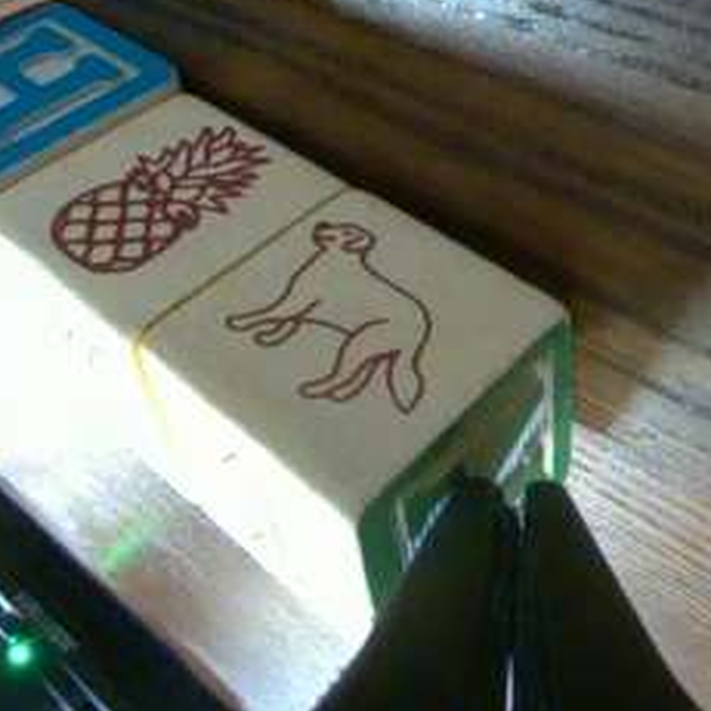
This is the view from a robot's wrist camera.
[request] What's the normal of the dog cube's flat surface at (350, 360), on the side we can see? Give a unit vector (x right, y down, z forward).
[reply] (-0.10, -0.65, -0.75)
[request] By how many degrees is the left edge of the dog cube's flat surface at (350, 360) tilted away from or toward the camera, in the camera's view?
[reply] 7 degrees away
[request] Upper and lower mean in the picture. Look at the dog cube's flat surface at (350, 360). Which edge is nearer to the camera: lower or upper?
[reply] lower
